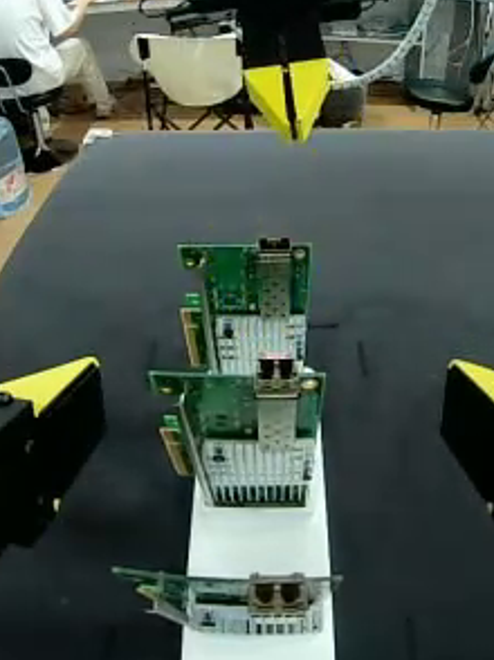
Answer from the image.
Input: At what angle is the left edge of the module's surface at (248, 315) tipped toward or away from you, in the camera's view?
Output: Away by 5°
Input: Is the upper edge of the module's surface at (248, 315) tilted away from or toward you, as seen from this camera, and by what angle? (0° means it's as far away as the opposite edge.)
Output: Toward by 42°
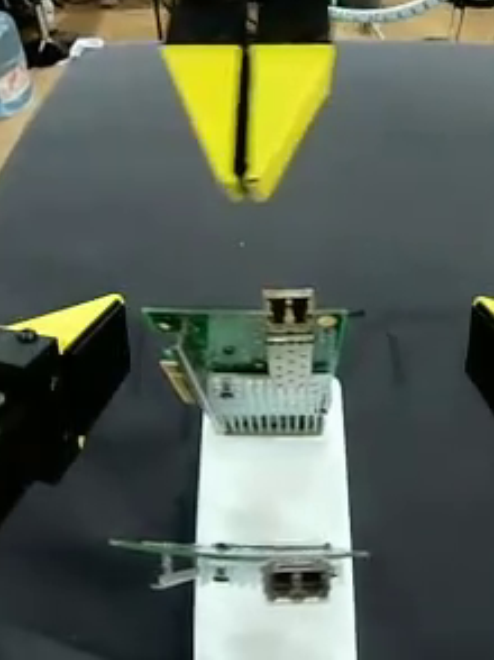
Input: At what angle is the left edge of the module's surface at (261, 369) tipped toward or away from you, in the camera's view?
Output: Away by 5°
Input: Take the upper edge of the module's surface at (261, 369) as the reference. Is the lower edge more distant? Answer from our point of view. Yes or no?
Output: Yes
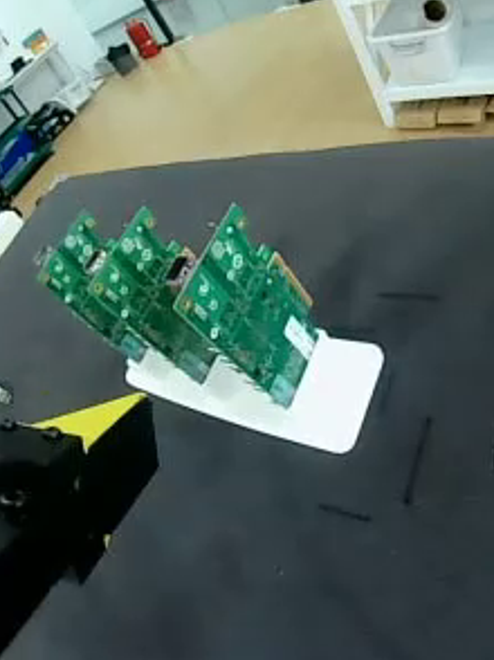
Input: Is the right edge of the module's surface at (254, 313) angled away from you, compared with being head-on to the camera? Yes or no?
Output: Yes
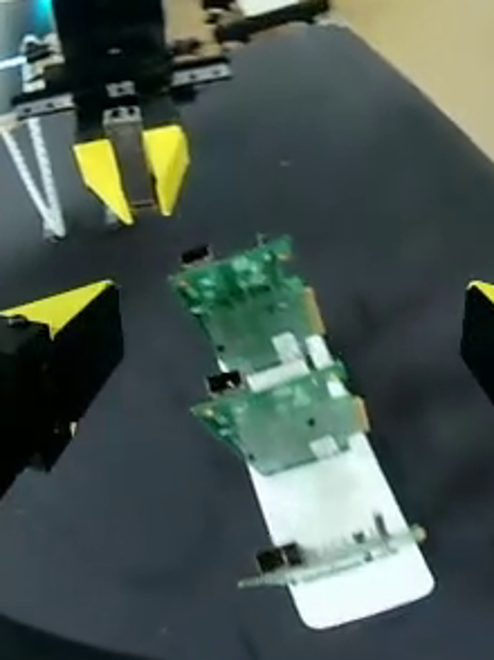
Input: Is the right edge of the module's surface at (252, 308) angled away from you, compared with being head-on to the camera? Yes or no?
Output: Yes
